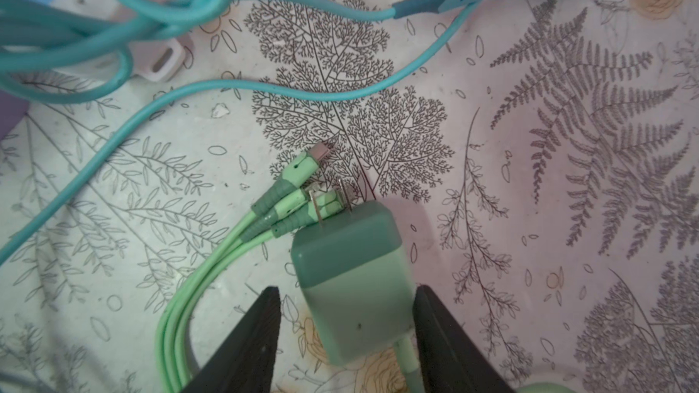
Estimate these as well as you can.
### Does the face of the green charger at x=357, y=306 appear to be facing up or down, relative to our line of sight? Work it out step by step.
Normal (right, down, forward): [0.09, 0.18, -0.98]
Result: Down

